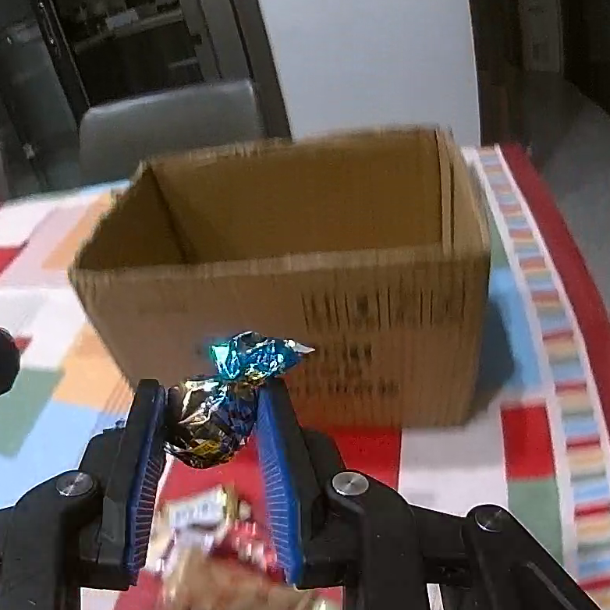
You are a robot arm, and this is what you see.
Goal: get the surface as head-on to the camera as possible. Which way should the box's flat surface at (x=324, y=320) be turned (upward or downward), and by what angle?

turn it up by 46°

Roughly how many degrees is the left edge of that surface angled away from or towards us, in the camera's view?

away by 7°

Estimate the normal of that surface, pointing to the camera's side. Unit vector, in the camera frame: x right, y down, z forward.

(-0.11, 0.70, -0.71)

